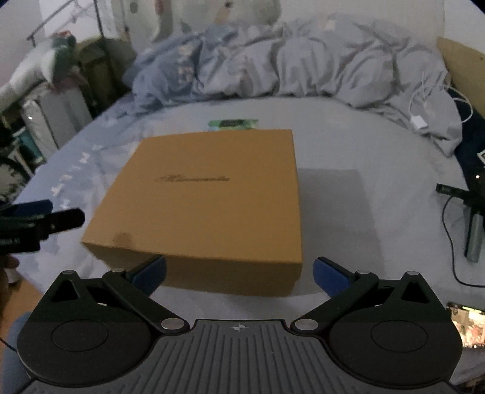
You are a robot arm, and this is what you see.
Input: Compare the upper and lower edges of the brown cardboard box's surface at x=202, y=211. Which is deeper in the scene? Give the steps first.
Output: Normal (right, down, forward): x=-0.10, y=-0.69, z=-0.72
Result: The upper edge.
